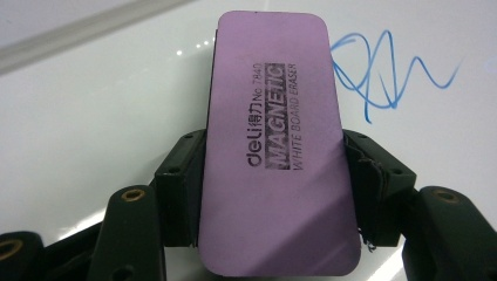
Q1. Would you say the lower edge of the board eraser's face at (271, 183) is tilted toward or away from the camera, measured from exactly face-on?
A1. toward

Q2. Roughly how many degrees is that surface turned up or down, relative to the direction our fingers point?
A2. 38 degrees up

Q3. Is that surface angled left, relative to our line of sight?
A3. no

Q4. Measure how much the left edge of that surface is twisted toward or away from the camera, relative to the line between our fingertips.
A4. 4 degrees toward

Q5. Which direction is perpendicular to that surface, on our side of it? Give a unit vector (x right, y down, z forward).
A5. [0.08, -0.33, -0.94]

